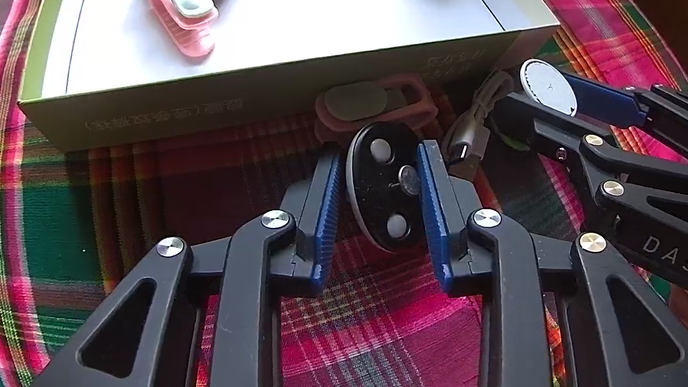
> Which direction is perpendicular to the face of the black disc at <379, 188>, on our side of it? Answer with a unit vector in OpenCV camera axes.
(0.45, -0.19, -0.87)
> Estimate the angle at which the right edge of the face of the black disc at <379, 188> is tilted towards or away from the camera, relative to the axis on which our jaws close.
away from the camera by 31°
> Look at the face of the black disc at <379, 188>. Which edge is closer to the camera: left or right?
the left edge
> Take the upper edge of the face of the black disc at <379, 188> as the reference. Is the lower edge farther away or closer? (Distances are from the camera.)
closer
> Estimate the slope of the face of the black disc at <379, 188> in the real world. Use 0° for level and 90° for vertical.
16°
